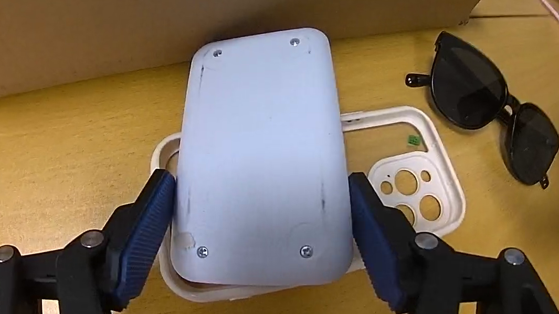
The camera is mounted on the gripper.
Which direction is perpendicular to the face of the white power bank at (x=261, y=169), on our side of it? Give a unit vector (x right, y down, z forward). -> (-0.04, -0.31, -0.95)
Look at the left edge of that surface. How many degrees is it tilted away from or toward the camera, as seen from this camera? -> 6 degrees away
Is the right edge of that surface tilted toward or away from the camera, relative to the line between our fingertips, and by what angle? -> 7 degrees toward
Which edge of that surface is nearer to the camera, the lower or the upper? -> lower
